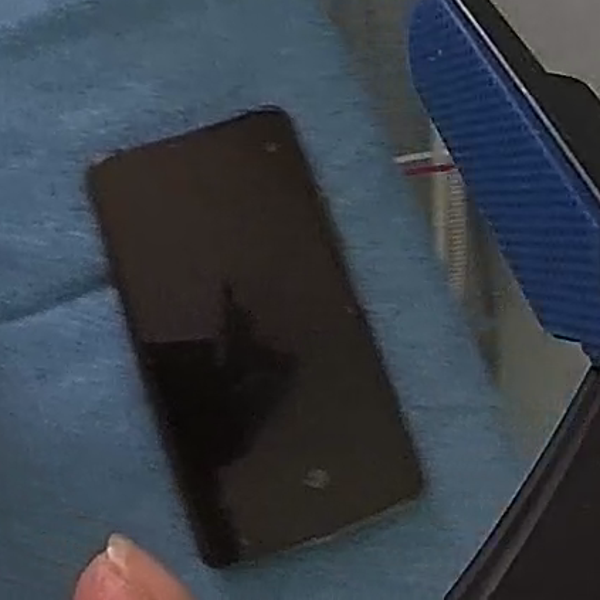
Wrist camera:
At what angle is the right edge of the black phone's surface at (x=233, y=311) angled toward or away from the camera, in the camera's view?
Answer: away by 3 degrees
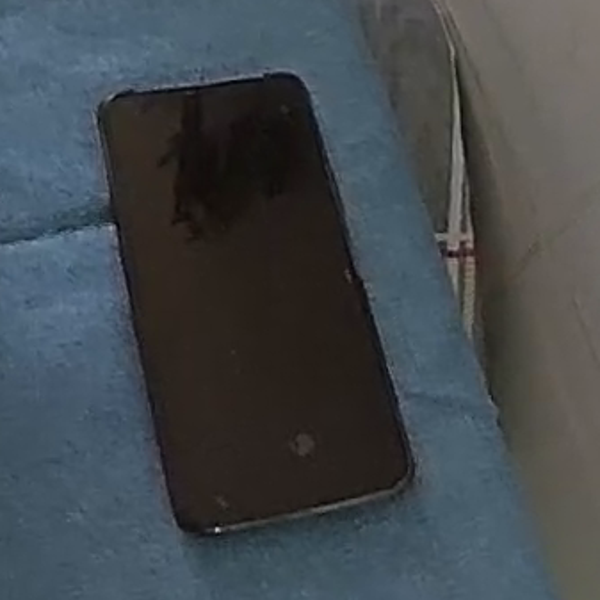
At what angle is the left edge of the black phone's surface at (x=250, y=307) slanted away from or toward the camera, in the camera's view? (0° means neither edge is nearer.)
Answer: toward by 8 degrees
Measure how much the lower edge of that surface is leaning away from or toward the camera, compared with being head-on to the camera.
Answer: toward by 17 degrees
